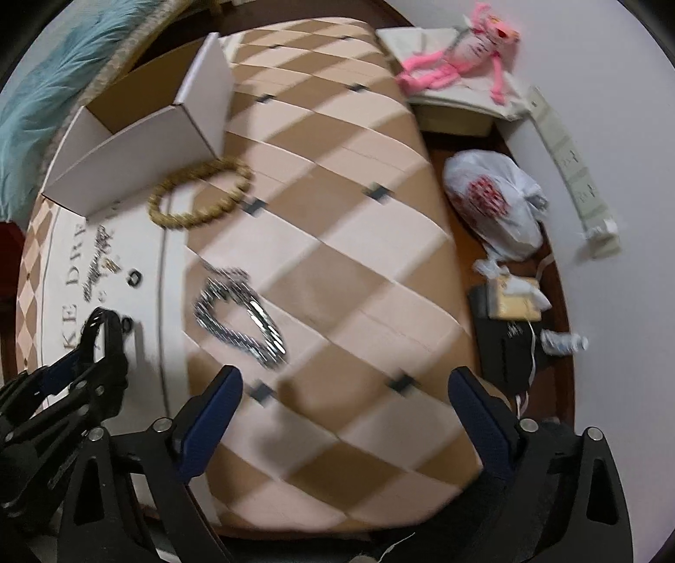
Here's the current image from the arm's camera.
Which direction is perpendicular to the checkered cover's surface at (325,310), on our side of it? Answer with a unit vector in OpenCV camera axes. (-0.04, -0.21, -0.98)
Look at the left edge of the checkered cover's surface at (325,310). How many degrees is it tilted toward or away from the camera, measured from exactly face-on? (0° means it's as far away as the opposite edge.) 5° away
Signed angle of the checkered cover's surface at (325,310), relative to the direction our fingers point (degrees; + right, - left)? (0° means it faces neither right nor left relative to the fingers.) -1
